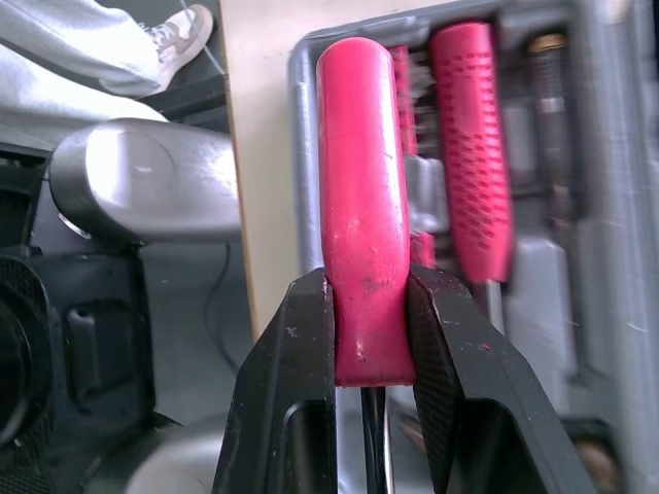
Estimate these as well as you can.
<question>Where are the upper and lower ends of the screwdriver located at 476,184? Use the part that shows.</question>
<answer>459,23 and 491,333</answer>
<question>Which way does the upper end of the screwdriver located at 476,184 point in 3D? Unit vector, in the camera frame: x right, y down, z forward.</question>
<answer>[-0.08, -1.00, 0.06]</answer>
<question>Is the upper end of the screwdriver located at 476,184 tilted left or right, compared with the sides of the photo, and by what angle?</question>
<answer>6 degrees left</answer>
